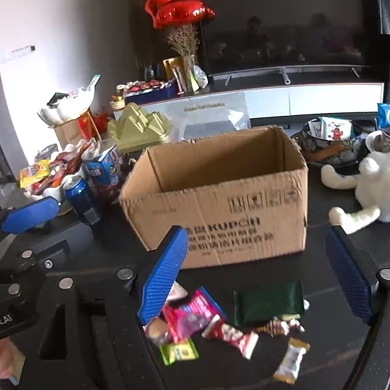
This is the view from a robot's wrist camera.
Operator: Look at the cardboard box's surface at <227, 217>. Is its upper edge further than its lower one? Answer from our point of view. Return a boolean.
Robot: False
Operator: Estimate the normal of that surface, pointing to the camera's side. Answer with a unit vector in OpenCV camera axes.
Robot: (-0.09, 0.62, -0.78)
